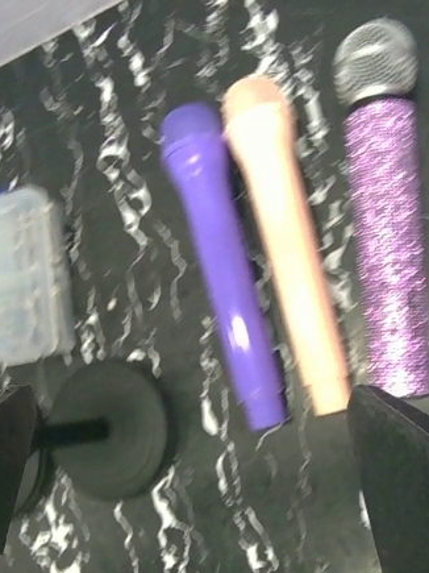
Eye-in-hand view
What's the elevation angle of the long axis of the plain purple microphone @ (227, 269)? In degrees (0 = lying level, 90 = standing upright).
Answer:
4°.
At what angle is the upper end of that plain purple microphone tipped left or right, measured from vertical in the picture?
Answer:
Left by 14°.
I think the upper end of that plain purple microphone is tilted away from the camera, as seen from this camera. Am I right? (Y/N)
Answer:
Y
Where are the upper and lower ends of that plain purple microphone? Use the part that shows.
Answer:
(185, 104) and (268, 428)
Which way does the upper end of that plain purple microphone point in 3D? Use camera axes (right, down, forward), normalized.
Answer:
x=-0.24, y=-0.96, z=0.17
